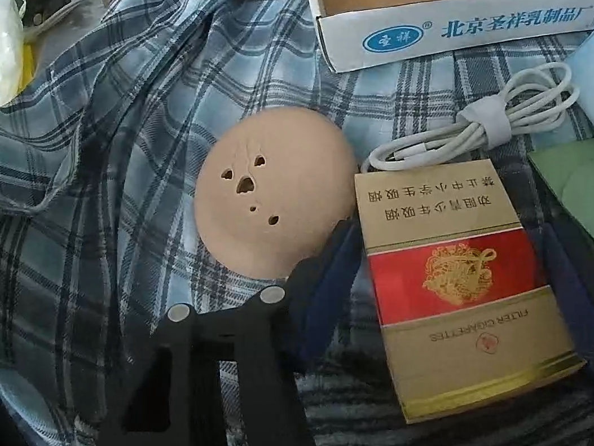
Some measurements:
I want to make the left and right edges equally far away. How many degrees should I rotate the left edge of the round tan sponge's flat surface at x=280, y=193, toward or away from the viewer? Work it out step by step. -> Normal (right, down, forward): (-0.32, -0.29, -0.90)
Result: Turn it toward the viewer by 22 degrees.
